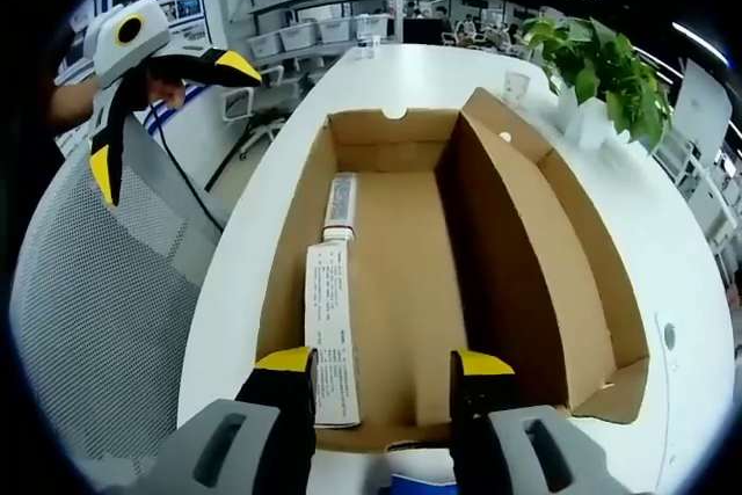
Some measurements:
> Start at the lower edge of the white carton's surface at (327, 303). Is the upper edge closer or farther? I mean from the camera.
farther
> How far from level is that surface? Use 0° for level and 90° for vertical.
2 deg
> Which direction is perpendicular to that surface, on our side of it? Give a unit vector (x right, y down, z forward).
[-0.04, -0.56, -0.83]
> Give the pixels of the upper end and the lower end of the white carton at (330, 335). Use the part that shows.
(323, 242) and (343, 427)
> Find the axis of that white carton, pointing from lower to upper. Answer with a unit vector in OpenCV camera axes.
[-0.15, -0.79, 0.60]
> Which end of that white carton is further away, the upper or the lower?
the upper end
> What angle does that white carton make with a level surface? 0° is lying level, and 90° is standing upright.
1 deg
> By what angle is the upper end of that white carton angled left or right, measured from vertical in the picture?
left by 6 deg
